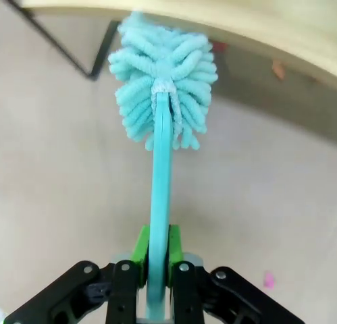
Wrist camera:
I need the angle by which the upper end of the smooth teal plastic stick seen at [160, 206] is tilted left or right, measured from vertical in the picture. right by 2 deg
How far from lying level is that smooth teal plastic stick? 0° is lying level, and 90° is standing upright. 7 deg
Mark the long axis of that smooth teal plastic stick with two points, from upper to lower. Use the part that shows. [163, 92] and [153, 320]
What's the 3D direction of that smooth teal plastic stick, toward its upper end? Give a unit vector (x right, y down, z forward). [0.03, -0.99, 0.16]
